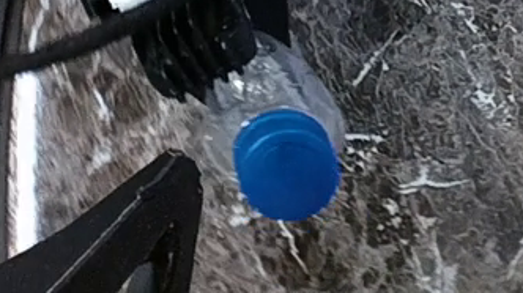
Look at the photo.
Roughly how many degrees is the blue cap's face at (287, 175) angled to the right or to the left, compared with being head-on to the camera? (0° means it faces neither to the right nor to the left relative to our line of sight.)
to the right by 9 deg

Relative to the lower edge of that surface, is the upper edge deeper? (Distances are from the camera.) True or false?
false

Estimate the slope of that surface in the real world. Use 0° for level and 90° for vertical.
39 deg

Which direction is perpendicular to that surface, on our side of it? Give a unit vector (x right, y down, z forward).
(0.09, 0.38, -0.92)

